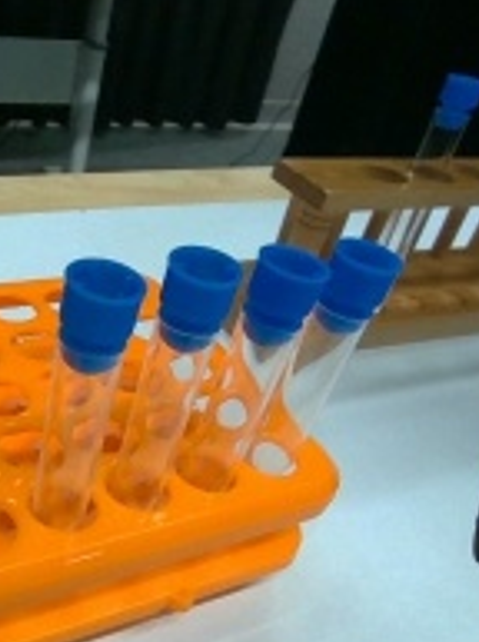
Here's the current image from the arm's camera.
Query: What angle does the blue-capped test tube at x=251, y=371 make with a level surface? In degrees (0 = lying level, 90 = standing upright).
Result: 84°
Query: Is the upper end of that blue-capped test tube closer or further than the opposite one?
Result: Closer
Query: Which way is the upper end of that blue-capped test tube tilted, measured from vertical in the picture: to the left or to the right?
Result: Right
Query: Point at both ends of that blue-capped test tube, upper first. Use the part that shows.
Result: x=301, y=250 and x=202, y=488
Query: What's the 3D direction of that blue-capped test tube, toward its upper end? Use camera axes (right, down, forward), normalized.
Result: (0.27, -0.77, -0.58)
